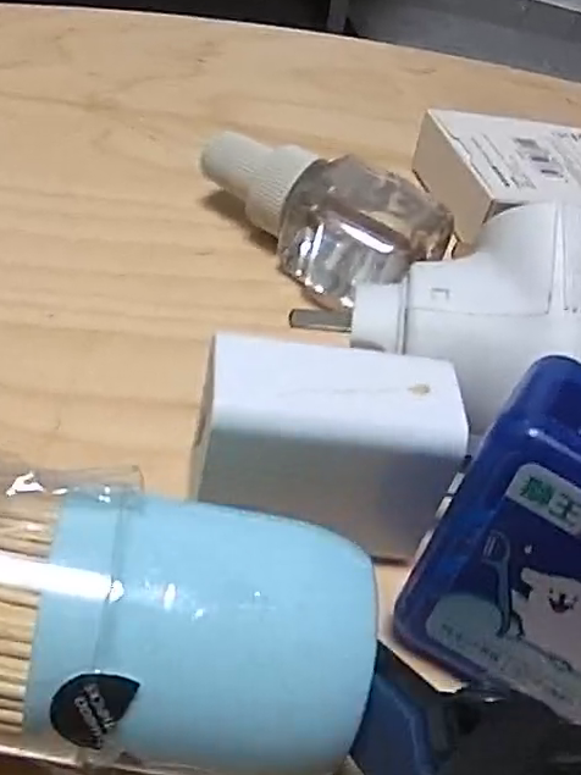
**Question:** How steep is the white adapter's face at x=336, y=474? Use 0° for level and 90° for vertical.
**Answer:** 88 degrees

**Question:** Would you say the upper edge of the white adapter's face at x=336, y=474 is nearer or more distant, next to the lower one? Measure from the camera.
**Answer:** nearer

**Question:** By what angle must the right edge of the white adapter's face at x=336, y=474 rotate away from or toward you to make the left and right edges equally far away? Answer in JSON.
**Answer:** {"turn": "toward", "degrees": 2}

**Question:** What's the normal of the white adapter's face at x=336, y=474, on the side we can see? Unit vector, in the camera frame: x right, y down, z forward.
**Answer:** (0.00, 0.65, -0.76)

